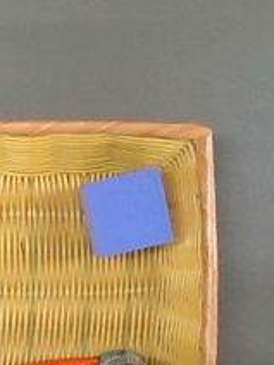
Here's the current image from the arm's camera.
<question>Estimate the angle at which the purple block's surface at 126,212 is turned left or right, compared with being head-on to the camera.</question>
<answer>4° right.</answer>
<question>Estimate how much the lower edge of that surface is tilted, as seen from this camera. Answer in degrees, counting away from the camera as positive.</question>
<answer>-3</answer>
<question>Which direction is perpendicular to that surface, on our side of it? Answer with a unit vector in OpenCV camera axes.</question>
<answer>(0.09, -0.10, -0.99)</answer>
